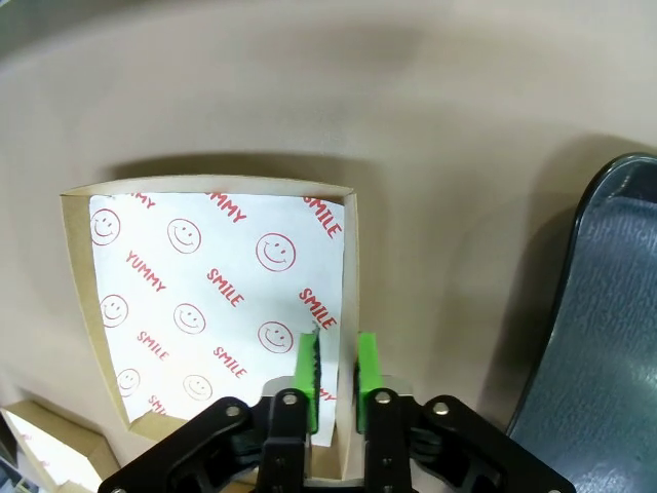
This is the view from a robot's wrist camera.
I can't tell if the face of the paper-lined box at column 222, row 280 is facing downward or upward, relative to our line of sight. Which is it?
Down

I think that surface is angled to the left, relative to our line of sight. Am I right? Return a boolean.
True

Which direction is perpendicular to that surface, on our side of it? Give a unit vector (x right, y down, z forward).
x=-0.09, y=0.32, z=-0.94

